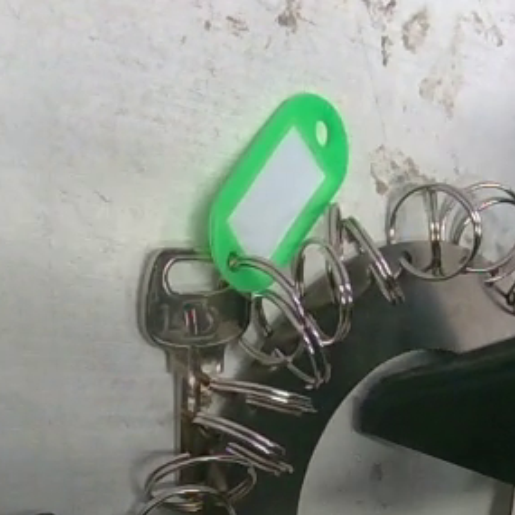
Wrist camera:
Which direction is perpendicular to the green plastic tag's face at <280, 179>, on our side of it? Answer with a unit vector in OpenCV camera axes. x=0.62, y=0.00, z=-0.78
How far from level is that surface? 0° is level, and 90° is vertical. 2°
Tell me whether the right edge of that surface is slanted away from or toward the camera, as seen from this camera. away
